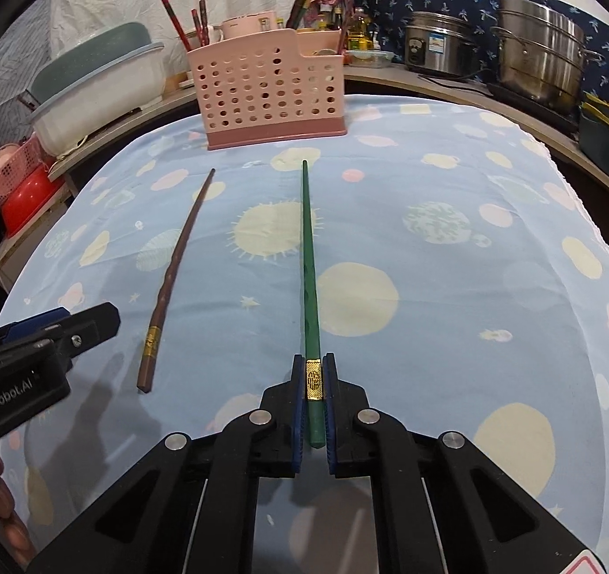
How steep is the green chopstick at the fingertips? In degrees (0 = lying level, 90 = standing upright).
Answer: 3 degrees
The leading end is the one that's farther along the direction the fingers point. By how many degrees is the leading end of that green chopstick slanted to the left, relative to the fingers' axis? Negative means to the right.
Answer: 3
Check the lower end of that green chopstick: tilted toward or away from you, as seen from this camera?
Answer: toward
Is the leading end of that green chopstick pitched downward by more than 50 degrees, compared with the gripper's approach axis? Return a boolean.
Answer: false
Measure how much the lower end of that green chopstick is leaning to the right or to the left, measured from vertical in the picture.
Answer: right by 3 degrees
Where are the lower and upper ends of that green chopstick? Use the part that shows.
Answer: <317, 448> and <304, 160>
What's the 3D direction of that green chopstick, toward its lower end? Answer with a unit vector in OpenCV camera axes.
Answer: [0.02, 0.75, -0.66]
